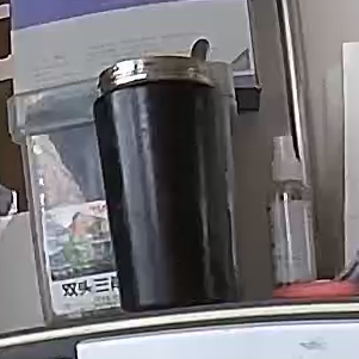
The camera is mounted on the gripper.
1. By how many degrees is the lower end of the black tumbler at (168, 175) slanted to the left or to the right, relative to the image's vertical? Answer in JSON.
{"direction": "right", "degrees": 3}
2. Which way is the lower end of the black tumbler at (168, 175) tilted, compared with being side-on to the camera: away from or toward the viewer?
toward
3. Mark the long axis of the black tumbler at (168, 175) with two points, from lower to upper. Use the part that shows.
(176, 310) and (162, 42)
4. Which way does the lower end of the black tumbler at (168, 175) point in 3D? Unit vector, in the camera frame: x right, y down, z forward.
(0.06, 0.99, -0.14)
